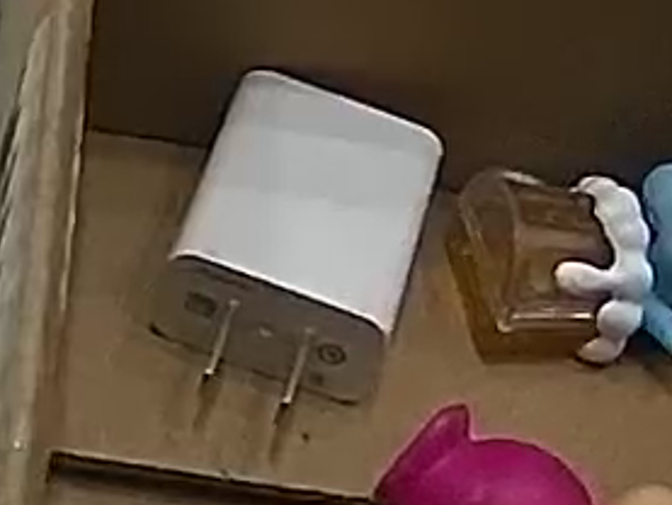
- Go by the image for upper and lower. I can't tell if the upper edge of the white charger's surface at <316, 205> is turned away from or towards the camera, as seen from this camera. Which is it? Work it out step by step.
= Normal (right, down, forward): x=0.27, y=-0.62, z=-0.74
Result: away
